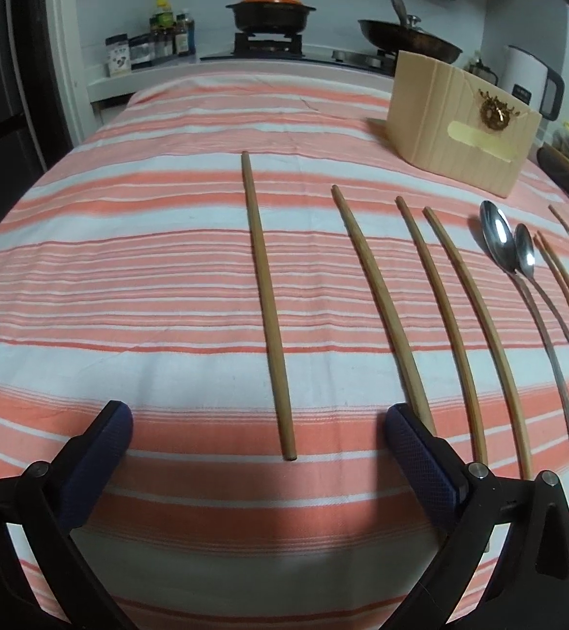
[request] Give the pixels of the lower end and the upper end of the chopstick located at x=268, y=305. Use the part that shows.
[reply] x=291, y=460 and x=243, y=151
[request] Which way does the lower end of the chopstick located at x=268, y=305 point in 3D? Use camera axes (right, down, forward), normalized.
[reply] [0.15, 0.81, -0.57]
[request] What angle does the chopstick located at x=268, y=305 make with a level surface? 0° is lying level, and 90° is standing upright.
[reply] 0°
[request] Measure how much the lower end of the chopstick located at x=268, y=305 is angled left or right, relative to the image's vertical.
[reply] 9° right
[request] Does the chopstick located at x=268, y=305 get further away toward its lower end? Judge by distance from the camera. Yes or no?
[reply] no
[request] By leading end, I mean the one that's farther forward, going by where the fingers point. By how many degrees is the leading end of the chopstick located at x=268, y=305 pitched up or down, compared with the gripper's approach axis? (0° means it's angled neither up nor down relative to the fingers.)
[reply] 40° up
